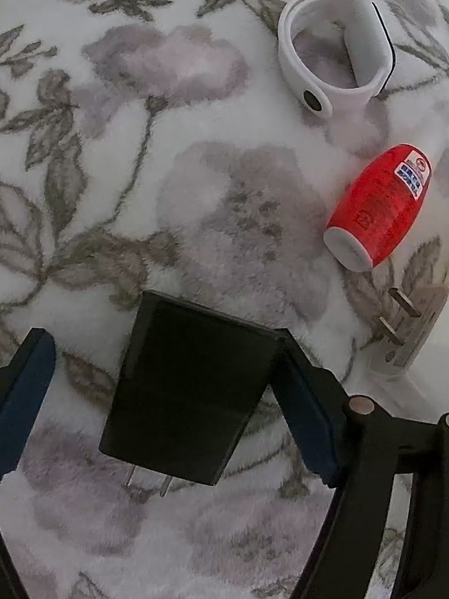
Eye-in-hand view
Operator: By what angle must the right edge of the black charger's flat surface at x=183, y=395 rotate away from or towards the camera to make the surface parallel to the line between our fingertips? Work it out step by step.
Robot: Normal (right, down, forward): [0.10, 0.17, -0.98]
Line between the fingertips: [0.98, -0.01, 0.20]
Result: Turn it 6 deg away from the camera.
